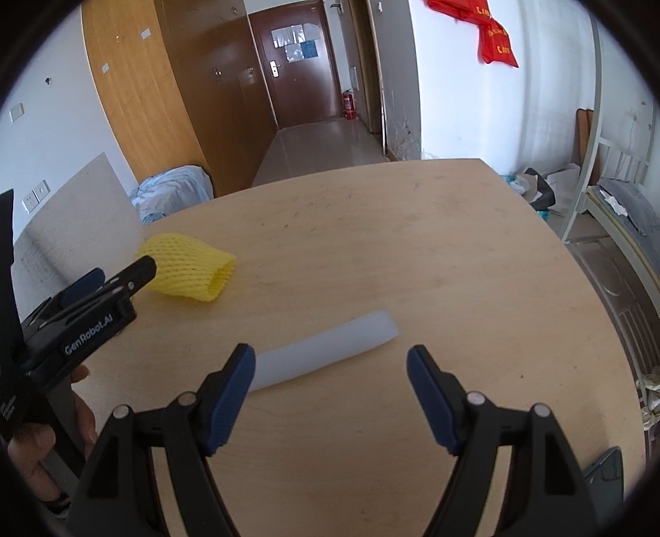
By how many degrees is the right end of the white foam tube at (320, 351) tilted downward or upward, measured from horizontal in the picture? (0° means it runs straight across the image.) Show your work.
Ends: right (394, 321); left (244, 376)
Result: 20° up
